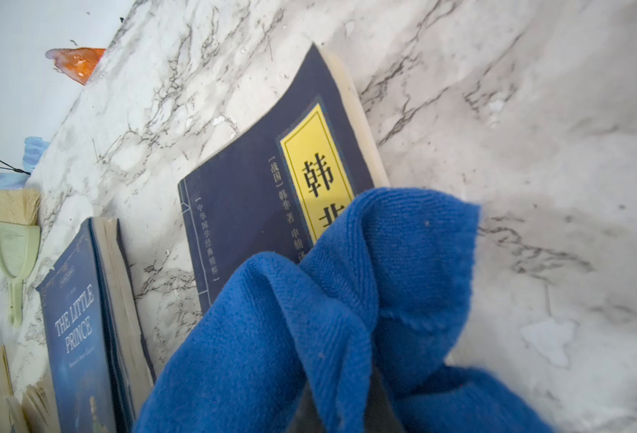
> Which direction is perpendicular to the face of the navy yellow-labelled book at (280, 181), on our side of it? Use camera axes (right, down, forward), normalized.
(-0.56, -0.02, -0.83)
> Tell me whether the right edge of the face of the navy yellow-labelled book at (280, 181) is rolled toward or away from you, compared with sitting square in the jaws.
Toward.
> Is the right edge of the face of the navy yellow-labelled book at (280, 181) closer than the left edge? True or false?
True.
